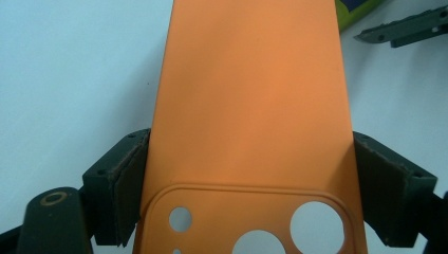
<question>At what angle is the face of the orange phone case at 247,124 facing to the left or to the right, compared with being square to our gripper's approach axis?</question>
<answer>To the left by 1 deg</answer>
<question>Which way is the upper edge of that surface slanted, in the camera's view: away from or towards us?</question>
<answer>Away from us</answer>
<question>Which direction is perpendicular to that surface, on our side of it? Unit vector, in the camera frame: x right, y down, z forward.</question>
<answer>[-0.01, -0.25, -0.97]</answer>
